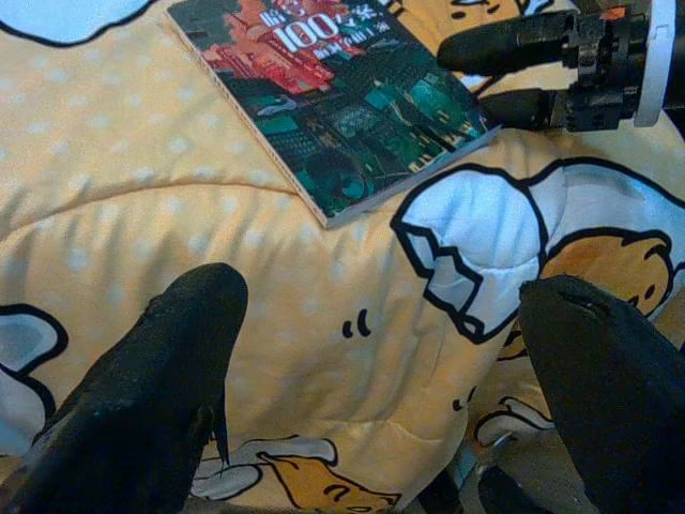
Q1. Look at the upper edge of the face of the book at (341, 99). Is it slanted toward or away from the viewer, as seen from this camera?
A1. Away

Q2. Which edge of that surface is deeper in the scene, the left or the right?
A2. Right

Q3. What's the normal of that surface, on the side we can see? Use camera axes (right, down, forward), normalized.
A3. (0.11, -0.44, -0.89)

